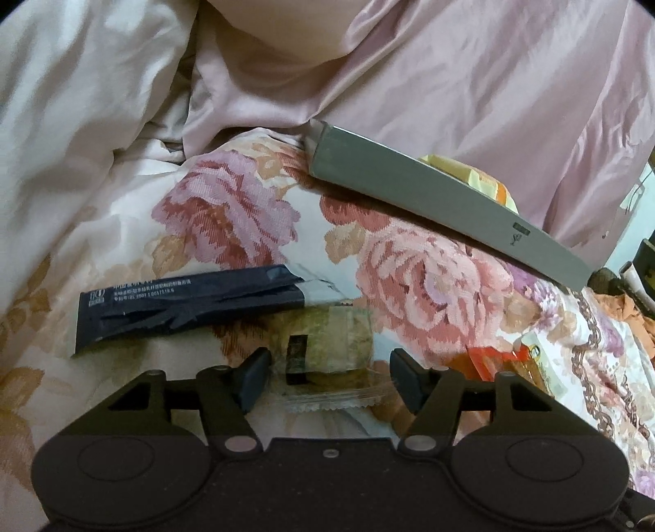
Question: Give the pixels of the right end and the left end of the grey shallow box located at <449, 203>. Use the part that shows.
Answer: <587, 282> and <299, 144>

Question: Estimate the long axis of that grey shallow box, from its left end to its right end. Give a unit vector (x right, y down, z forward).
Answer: x=0.93, y=0.26, z=0.24

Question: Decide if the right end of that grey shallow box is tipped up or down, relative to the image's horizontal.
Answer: down

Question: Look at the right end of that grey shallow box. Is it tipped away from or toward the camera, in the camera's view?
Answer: away

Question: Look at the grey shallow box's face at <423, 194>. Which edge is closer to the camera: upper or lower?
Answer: the upper edge

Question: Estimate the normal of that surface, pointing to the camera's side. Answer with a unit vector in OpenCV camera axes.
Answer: x=0.04, y=0.58, z=-0.81

